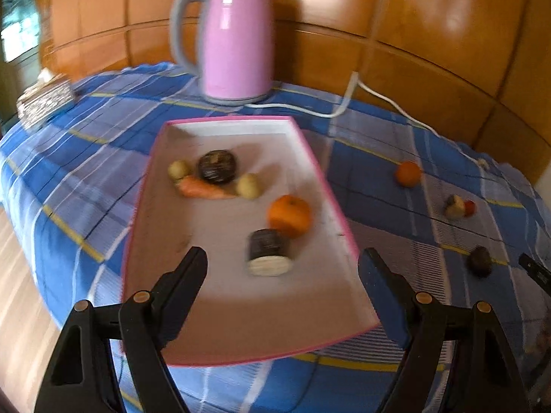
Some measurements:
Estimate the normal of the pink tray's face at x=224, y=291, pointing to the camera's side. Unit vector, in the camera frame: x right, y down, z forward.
[0.10, -0.65, -0.76]

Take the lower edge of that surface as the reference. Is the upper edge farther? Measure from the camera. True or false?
true

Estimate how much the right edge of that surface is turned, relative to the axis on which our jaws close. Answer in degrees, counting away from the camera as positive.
6

